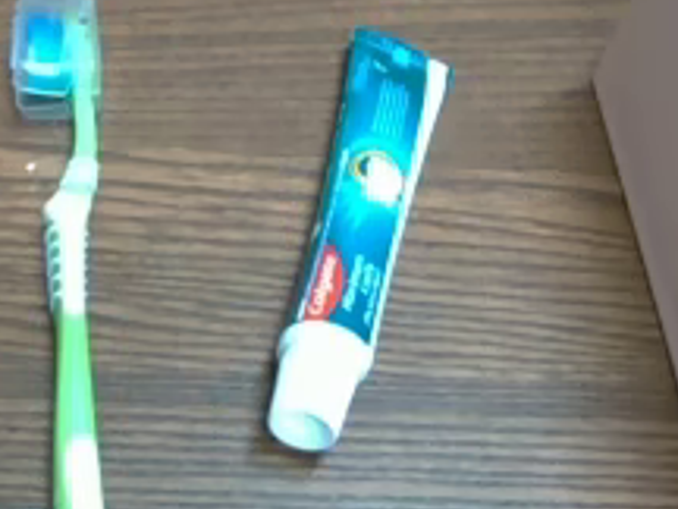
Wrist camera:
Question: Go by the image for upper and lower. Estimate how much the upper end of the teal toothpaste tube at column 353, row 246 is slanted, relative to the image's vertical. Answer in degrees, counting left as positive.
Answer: -14

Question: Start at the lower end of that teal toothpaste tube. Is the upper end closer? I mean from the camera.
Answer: No

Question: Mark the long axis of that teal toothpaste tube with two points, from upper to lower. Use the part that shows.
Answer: column 405, row 38 and column 301, row 450

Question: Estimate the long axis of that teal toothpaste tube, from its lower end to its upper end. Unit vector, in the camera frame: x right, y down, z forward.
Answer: x=0.19, y=-0.71, z=0.68

